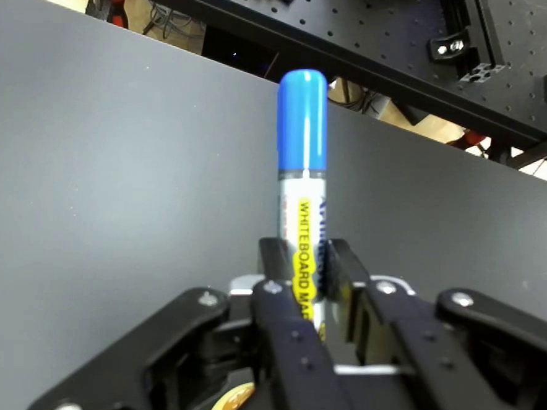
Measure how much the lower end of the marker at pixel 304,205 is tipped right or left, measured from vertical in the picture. Right by 2°.
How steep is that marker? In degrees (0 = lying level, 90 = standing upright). 12°.
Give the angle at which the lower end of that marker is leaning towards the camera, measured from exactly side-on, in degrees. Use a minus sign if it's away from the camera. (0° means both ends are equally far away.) 6
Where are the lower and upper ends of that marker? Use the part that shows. 309,338 and 300,70
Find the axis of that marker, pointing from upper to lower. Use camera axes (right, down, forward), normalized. [0.03, 0.99, -0.10]
